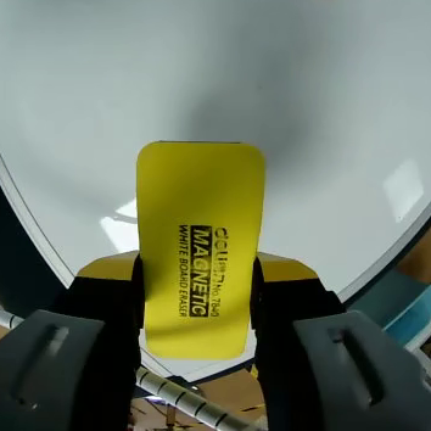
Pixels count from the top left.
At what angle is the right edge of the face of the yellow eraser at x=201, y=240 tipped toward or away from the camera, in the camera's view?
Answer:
away by 2 deg
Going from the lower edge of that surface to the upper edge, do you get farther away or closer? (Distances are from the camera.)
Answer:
closer
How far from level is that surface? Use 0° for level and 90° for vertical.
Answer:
6 deg
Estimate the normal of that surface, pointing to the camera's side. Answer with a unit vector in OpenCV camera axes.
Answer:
(0.09, 0.19, -0.98)
